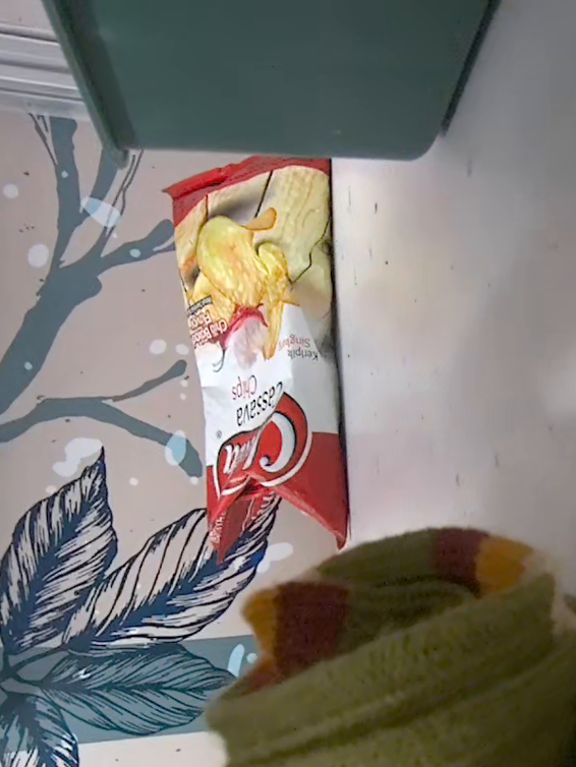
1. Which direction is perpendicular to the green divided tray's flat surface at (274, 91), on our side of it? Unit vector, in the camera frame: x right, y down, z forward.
[0.11, 0.97, -0.23]
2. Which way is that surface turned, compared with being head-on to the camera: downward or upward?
Down.
